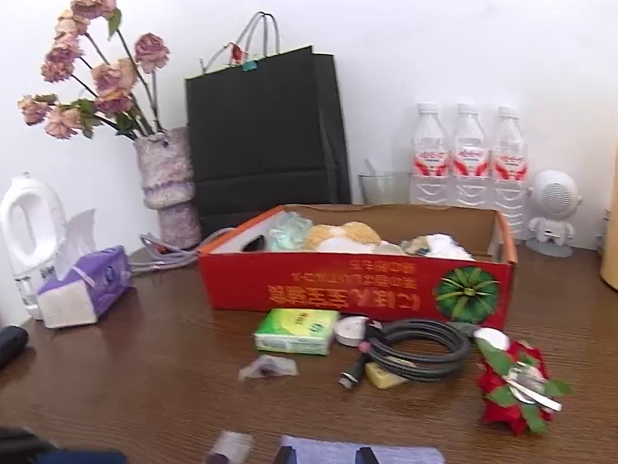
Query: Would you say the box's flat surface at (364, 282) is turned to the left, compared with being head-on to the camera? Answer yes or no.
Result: Yes
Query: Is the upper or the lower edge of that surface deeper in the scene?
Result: Lower
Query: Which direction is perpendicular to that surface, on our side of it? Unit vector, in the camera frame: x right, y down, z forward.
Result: (-0.37, 0.32, -0.87)
